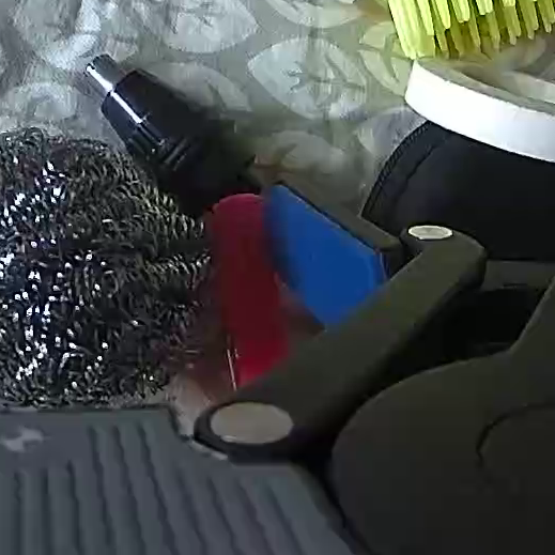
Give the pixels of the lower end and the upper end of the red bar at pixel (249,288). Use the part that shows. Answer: (265,381) and (231,195)
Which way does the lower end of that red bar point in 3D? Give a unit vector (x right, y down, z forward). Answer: (0.20, 0.97, 0.10)
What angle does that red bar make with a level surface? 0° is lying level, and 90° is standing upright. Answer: 7°
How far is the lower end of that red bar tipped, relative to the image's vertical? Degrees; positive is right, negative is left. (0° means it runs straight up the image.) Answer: 10
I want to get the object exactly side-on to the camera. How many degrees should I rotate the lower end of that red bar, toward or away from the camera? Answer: turn it toward the camera by 6°
